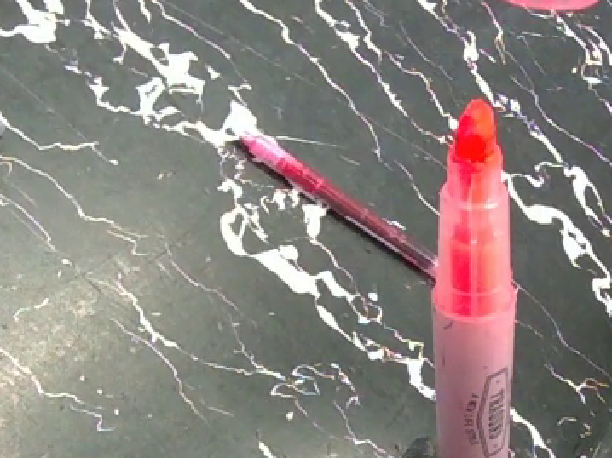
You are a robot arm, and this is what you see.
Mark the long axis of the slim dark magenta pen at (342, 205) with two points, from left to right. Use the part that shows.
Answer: (239, 134) and (438, 271)
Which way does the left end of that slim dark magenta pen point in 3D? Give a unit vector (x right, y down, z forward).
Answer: (-0.83, -0.54, -0.13)
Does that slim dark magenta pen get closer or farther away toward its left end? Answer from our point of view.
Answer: Closer.
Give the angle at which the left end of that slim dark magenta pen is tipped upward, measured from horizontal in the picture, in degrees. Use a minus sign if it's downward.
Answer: 35
